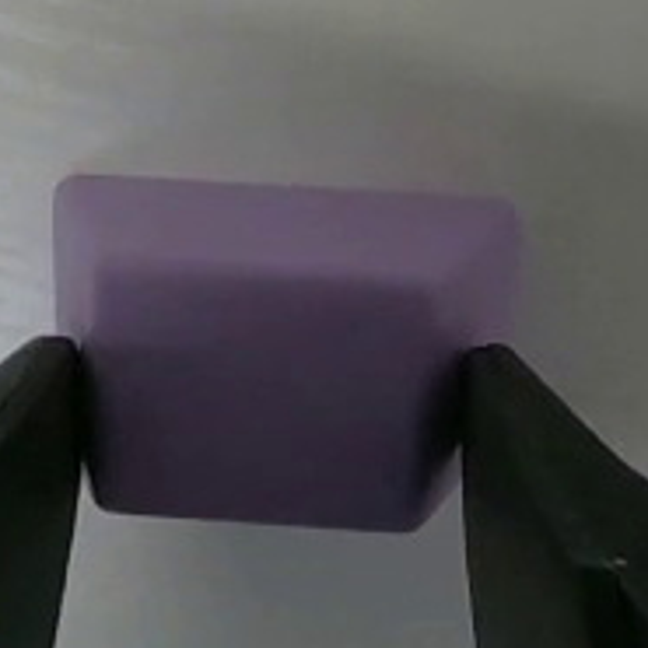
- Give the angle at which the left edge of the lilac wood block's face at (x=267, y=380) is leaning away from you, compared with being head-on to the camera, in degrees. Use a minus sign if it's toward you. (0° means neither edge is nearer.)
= 6
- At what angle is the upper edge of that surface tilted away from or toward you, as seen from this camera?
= 27° toward me.
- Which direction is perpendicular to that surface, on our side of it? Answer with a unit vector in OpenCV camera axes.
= (-0.06, 0.41, -0.91)
